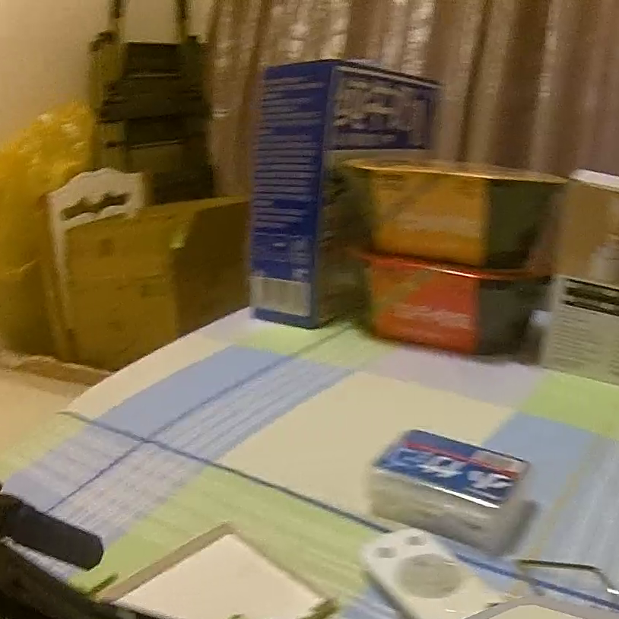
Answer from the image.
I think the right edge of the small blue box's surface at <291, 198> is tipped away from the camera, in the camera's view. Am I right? Nope
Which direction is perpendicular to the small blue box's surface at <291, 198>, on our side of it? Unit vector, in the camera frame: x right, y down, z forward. [-0.58, 0.25, -0.77]
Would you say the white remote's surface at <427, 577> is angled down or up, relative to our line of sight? Up
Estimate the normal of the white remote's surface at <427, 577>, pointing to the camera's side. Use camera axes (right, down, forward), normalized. [-0.07, -0.95, -0.30]
